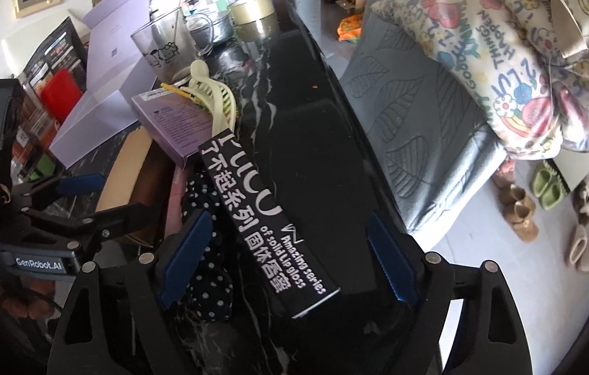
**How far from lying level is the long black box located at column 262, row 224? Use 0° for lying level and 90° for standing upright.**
5 degrees

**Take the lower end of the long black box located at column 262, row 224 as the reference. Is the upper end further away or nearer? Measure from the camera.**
Further away

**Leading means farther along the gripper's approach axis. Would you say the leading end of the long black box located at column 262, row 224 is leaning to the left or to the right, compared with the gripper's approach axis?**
To the left

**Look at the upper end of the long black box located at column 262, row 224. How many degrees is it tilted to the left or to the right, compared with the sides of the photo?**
30 degrees to the left

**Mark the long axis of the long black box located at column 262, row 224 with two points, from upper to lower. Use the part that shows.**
column 215, row 135 and column 315, row 308

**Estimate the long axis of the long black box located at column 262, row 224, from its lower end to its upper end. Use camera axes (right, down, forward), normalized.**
[-0.52, -0.72, 0.46]

